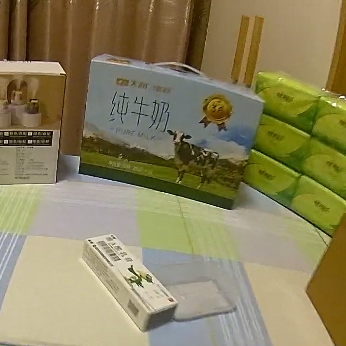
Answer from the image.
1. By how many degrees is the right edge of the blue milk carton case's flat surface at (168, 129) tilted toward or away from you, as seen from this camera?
0 degrees
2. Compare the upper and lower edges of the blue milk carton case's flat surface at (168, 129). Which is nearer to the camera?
Upper
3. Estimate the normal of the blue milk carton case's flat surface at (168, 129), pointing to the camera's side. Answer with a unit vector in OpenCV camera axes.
x=0.00, y=0.35, z=-0.94
